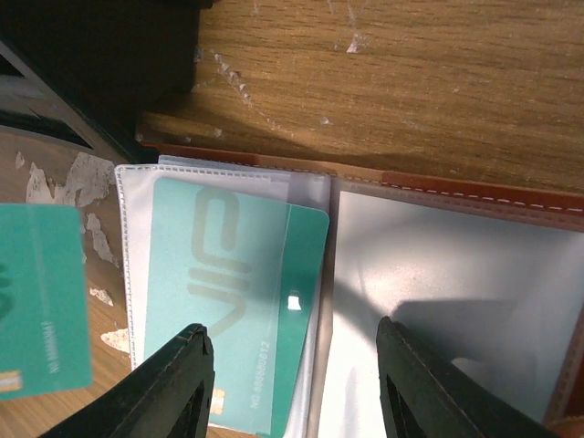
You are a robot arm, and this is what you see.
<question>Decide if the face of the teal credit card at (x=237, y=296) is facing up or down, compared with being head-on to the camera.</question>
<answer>Down</answer>
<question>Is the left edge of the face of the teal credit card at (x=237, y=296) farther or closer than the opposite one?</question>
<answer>Farther</answer>
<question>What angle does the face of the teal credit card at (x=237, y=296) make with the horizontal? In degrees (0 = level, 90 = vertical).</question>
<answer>17 deg</answer>
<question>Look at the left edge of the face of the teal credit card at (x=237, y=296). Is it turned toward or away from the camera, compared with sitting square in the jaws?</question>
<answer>Away</answer>
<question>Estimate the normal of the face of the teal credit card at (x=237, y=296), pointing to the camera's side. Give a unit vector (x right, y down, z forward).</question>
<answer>x=-0.22, y=0.22, z=-0.95</answer>
